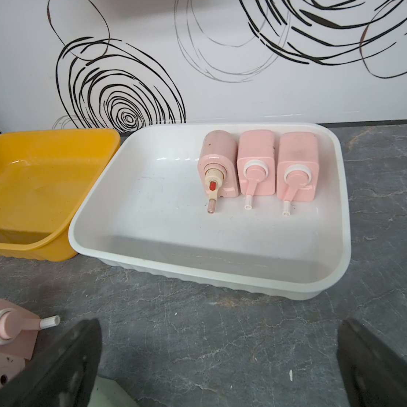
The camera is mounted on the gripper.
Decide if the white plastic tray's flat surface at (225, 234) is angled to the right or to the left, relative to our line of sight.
Left
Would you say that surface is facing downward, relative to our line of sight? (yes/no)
No
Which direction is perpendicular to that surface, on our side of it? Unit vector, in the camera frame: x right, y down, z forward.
(-0.23, -0.59, -0.77)
